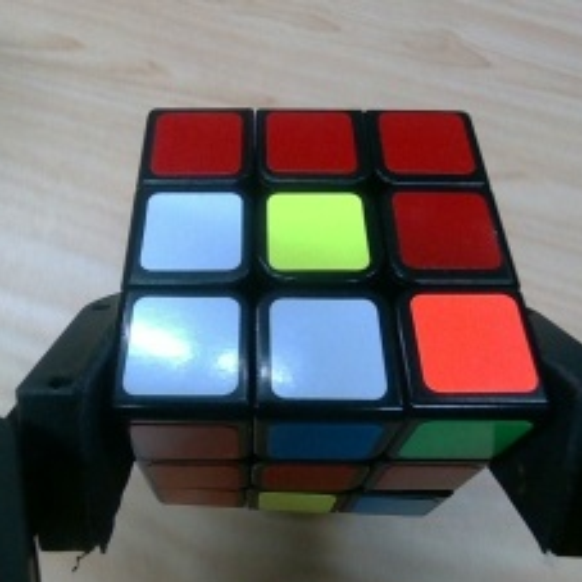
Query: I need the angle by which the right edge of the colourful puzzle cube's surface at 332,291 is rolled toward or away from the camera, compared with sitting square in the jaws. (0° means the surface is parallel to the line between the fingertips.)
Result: 0°.
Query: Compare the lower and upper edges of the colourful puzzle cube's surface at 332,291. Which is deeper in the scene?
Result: Upper.
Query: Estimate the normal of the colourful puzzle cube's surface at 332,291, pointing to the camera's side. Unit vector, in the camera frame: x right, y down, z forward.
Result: (0.07, -0.49, -0.87)
